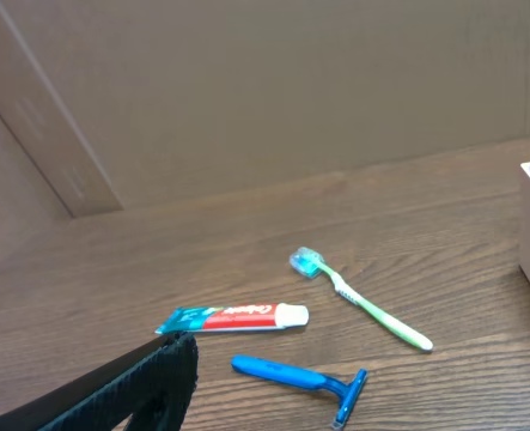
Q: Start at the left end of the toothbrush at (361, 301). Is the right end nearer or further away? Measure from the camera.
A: Nearer
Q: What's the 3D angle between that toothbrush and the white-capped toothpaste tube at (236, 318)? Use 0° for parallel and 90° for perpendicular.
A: 41 degrees
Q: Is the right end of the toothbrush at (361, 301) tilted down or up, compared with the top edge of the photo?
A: Down
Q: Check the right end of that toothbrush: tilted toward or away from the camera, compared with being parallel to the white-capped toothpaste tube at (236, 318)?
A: Toward
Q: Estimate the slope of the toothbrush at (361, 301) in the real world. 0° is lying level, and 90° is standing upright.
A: 0 degrees
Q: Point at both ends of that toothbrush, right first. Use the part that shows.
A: (430, 352) and (295, 250)
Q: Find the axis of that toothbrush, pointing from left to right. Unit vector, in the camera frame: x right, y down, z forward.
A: [0.40, 0.29, -0.87]
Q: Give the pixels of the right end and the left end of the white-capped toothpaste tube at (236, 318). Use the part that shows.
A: (308, 315) and (156, 322)
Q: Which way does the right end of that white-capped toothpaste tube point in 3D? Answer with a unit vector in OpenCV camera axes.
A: [0.85, -0.11, -0.52]
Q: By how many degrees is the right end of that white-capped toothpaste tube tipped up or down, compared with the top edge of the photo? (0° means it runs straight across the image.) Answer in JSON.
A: {"direction": "up", "degrees": 2}
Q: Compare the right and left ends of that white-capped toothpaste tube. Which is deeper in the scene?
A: Left
